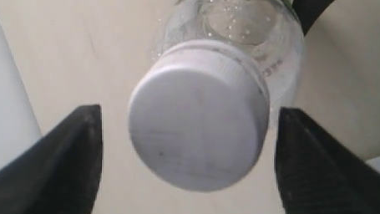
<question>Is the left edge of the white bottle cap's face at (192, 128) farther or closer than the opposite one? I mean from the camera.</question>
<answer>farther</answer>
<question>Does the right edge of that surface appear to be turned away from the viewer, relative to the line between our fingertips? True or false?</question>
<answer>false</answer>
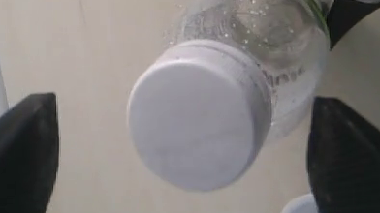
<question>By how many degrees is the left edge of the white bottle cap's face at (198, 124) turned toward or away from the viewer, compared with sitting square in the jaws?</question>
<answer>27° away from the viewer</answer>
